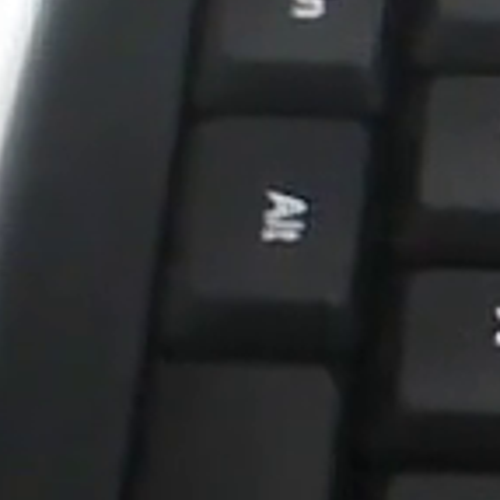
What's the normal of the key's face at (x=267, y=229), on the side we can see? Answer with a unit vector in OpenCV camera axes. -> (-0.30, -0.50, -0.81)
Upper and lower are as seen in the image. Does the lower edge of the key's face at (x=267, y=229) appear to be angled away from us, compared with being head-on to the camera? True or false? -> false
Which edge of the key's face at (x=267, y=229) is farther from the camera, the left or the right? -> left
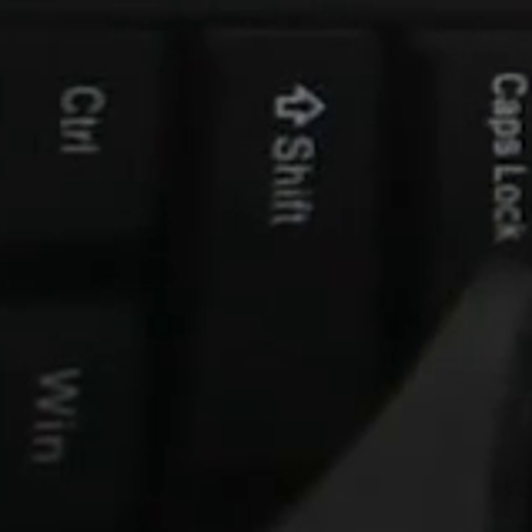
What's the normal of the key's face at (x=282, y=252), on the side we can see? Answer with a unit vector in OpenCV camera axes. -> (-0.10, -0.23, -0.97)
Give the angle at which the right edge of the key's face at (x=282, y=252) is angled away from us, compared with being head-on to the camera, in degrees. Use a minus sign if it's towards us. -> -6
